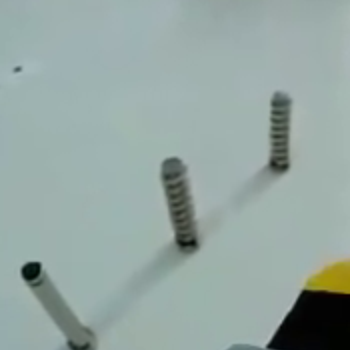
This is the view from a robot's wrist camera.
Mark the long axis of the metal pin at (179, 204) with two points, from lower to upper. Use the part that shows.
(190, 250) and (171, 157)
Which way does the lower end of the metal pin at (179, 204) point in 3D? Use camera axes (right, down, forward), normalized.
x=0.11, y=0.77, z=0.62
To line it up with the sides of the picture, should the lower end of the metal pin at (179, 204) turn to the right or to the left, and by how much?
turn it 12 degrees to the left
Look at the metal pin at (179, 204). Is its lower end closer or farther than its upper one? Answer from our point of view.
farther
